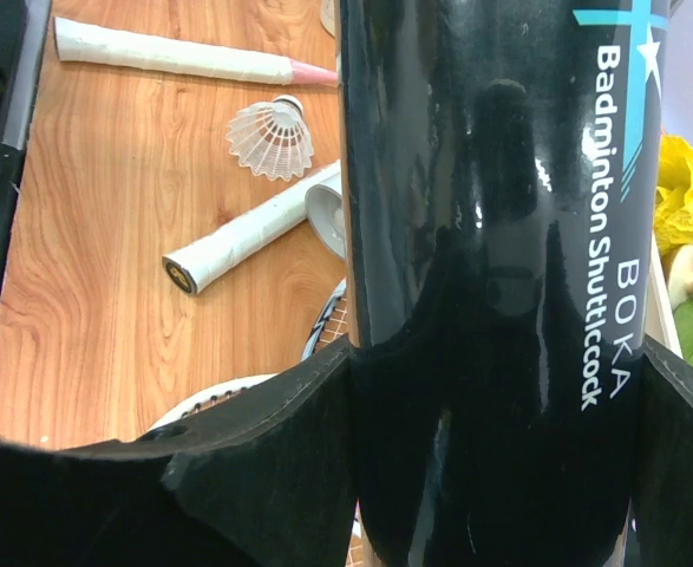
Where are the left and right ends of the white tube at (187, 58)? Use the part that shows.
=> (55, 39) and (293, 72)
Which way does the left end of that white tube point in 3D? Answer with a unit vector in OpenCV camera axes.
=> x=-0.97, y=0.06, z=-0.24
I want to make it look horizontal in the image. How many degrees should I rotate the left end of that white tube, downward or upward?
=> Turn it downward by 8 degrees
